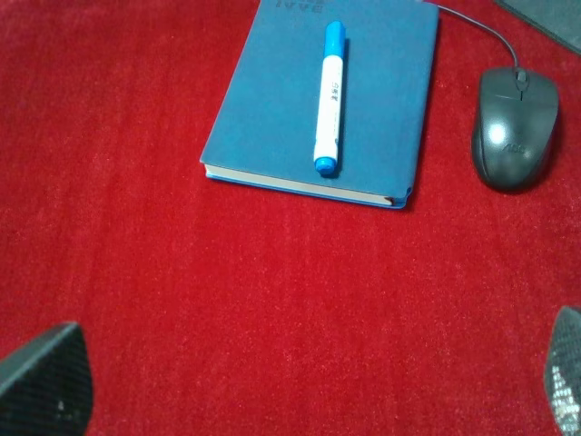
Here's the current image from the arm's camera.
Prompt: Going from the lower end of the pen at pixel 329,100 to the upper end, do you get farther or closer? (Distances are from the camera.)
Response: farther

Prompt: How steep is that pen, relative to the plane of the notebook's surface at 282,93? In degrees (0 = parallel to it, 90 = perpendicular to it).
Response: 0 degrees

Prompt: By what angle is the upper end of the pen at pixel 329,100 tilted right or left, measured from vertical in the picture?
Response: right by 4 degrees

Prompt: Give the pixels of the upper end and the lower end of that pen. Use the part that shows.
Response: 335,21 and 324,175

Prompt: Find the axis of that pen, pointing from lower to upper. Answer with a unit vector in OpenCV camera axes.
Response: [0.09, -0.86, 0.50]

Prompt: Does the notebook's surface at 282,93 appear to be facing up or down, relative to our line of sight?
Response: up

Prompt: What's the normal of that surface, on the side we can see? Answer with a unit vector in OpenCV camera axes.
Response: [-0.03, -0.50, -0.87]

